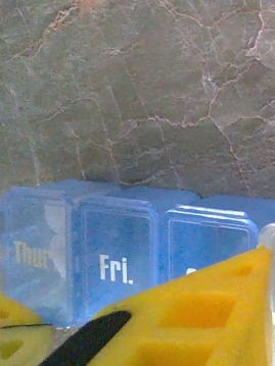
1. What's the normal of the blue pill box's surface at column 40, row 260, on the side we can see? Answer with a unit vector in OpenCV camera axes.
x=-0.63, y=0.16, z=-0.76
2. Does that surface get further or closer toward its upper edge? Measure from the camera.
Closer
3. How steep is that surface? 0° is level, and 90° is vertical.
4°
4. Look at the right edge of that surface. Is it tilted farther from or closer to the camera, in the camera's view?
Closer
